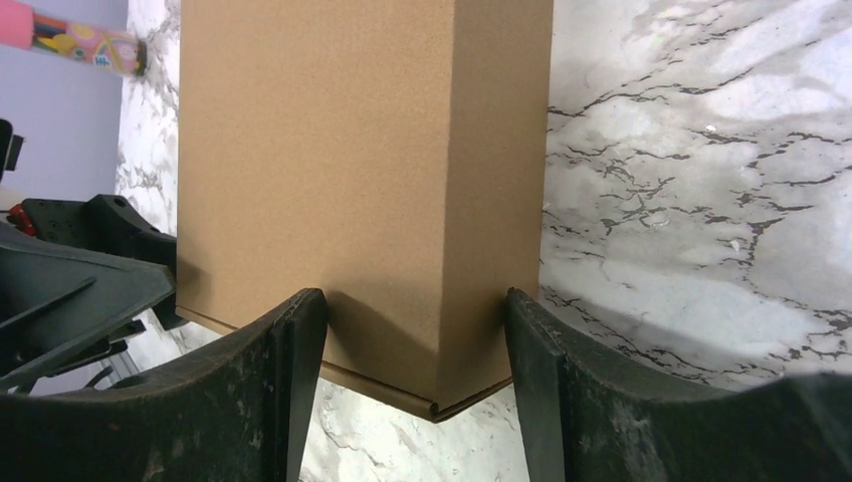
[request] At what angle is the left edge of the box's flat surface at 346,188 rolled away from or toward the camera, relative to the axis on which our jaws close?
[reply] away from the camera by 37°
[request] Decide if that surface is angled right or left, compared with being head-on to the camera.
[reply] left
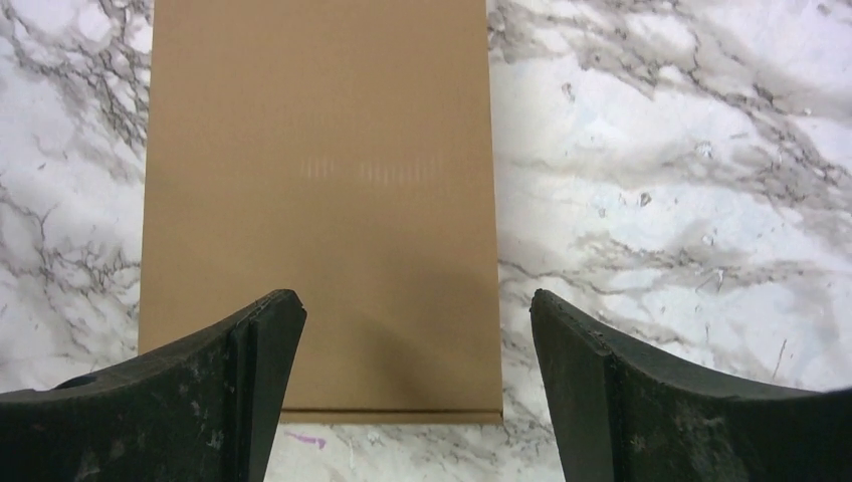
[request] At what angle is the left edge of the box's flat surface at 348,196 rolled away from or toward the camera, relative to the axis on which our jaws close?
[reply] away from the camera by 6°
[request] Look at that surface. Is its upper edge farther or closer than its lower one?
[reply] farther
